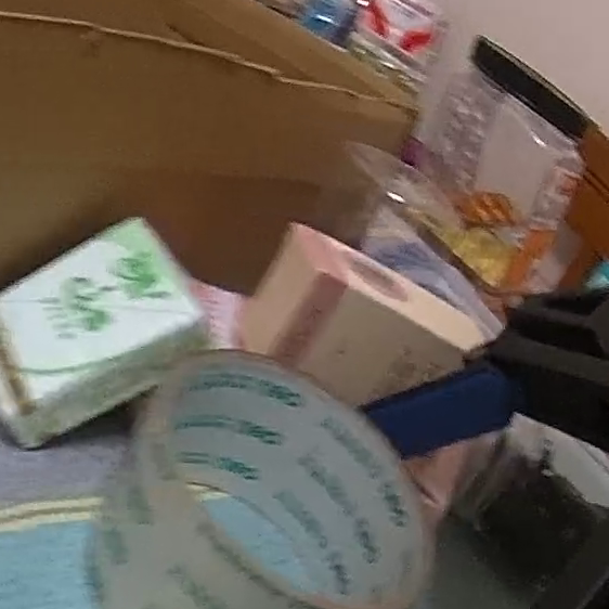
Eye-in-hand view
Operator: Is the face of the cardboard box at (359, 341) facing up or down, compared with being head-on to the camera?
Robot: down
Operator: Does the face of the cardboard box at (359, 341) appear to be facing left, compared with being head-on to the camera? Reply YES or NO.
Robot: NO
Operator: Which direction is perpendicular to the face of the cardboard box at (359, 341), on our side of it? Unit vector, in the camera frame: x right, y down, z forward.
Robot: [0.27, 0.55, -0.79]
